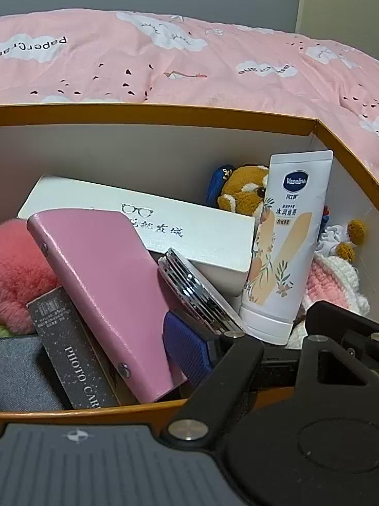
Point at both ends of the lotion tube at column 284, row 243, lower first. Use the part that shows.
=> column 261, row 340 and column 299, row 144
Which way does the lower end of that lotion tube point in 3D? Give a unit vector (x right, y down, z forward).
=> [-0.24, 0.97, -0.09]
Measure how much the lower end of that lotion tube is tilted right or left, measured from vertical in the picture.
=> Left by 11°
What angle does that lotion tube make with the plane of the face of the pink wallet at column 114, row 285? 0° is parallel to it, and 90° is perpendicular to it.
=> 48°
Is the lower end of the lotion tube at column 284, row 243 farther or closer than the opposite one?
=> Closer
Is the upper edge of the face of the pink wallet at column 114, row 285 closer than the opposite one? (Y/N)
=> N
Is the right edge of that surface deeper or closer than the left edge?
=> Deeper
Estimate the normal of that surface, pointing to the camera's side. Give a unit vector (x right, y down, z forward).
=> [0.59, -0.67, -0.45]
